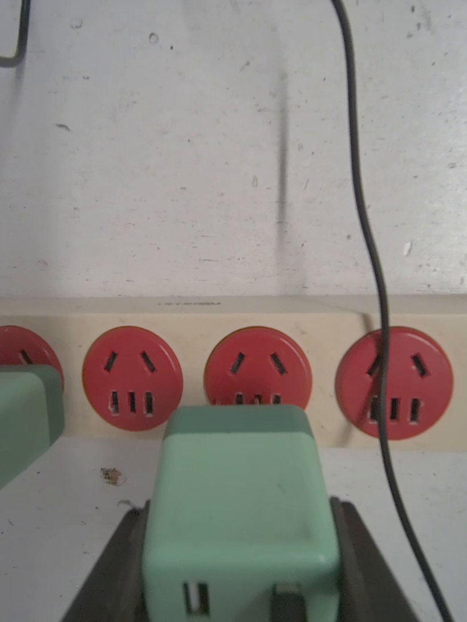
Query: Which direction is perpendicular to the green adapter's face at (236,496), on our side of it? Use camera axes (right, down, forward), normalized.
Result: x=0.01, y=-0.92, z=-0.39
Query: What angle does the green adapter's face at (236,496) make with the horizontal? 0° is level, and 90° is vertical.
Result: 81°.
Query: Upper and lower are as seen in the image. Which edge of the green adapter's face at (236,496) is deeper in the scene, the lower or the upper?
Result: The upper edge.
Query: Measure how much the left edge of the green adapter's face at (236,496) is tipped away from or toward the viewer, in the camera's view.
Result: Toward the viewer by 2°.
